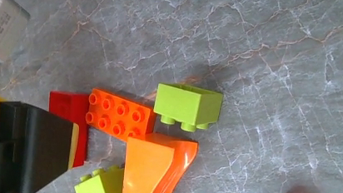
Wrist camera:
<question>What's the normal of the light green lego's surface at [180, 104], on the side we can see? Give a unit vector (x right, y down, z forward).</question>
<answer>(-0.56, 0.02, -0.83)</answer>
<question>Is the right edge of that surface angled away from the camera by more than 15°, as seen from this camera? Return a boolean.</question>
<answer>false</answer>
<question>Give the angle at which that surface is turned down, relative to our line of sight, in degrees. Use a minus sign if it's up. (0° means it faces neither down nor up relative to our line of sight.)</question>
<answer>3</answer>
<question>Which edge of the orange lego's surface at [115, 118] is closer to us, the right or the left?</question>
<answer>right</answer>
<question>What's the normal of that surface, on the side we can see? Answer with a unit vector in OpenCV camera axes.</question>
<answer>(-0.55, -0.02, -0.84)</answer>
